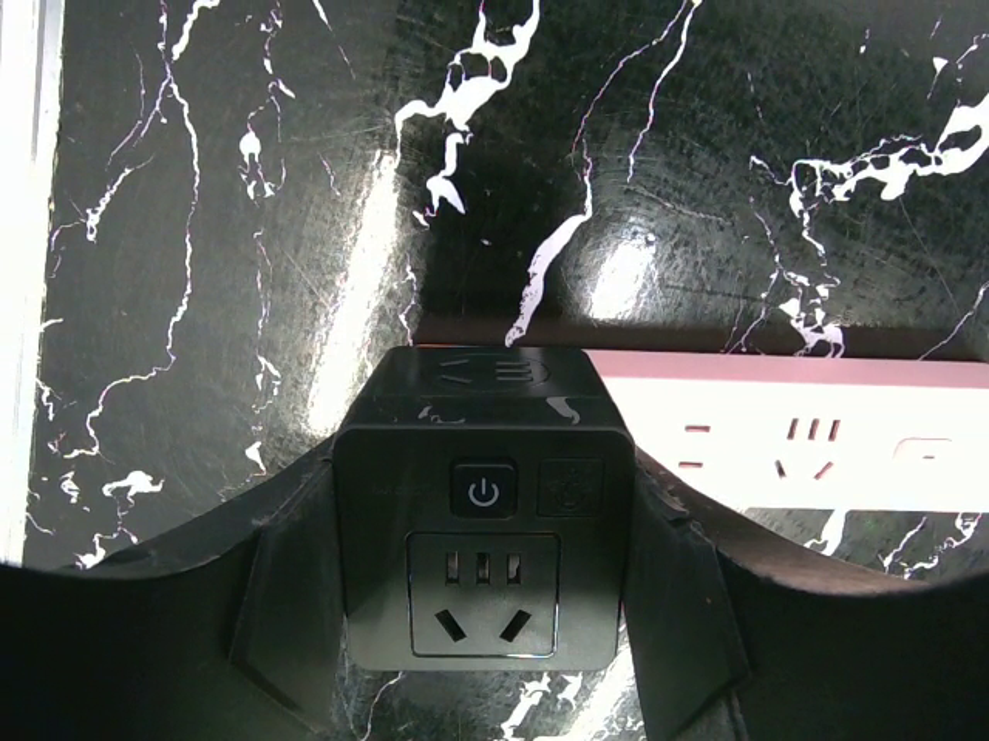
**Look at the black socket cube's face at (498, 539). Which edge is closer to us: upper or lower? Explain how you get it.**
Normal (right, down, forward): [0.00, 0.30, -0.96]
Result: Upper.

